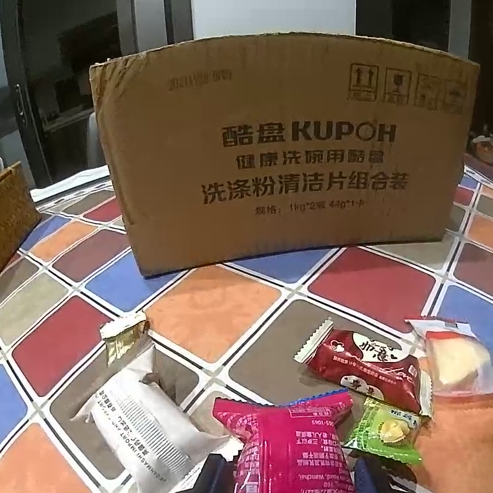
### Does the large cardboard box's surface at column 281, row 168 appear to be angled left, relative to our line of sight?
no

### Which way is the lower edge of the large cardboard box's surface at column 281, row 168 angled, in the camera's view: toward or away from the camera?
away

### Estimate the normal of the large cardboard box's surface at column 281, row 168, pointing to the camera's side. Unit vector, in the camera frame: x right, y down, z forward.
x=0.13, y=0.53, z=-0.84

